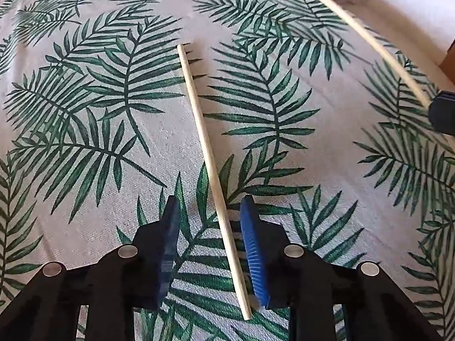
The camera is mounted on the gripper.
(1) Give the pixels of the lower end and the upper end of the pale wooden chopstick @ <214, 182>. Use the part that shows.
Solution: <248, 319> and <181, 43>
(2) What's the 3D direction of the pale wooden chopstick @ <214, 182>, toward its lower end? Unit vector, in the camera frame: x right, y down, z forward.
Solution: [0.25, 0.89, -0.38]
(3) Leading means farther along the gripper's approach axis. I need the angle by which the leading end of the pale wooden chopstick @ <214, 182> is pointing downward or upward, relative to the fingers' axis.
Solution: Up by 44°
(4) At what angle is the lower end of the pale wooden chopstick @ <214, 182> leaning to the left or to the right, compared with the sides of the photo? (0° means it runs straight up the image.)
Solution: Right by 14°
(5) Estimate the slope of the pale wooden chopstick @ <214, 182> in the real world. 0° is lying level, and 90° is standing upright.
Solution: 1°
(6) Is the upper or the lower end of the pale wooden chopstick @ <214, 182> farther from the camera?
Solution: Upper
